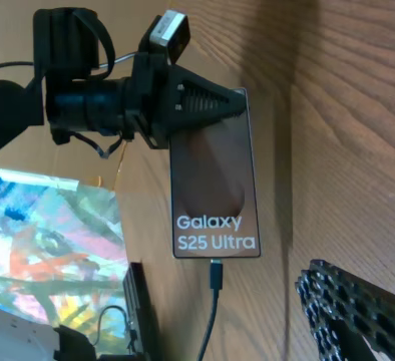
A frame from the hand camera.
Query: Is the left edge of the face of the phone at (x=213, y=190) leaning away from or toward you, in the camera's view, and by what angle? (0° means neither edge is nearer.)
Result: 2 degrees toward me
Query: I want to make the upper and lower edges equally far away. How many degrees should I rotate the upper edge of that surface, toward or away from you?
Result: Turn it 12 degrees toward me
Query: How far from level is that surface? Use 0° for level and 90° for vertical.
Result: 61 degrees
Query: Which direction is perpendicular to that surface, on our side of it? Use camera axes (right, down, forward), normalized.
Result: x=-0.01, y=-0.24, z=-0.97
